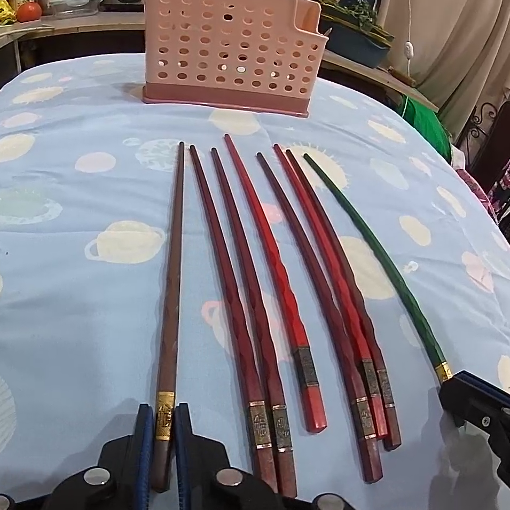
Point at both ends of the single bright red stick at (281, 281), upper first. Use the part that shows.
(226, 135) and (318, 432)
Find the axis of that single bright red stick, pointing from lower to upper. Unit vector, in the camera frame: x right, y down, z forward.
(-0.21, -0.74, 0.63)
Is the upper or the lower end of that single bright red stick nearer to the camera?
the lower end
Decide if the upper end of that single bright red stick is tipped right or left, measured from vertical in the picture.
left
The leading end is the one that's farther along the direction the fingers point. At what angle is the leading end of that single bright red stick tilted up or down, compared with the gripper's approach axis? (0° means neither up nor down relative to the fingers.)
up by 45 degrees
